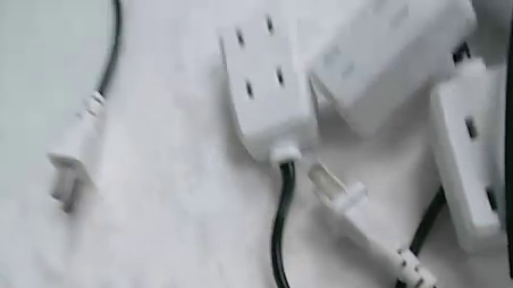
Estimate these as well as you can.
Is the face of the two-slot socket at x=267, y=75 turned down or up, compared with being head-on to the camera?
Up

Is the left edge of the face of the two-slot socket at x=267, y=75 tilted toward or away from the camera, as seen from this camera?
Away

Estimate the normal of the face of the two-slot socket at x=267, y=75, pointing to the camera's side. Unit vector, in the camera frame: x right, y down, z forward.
[-0.27, -0.35, -0.90]

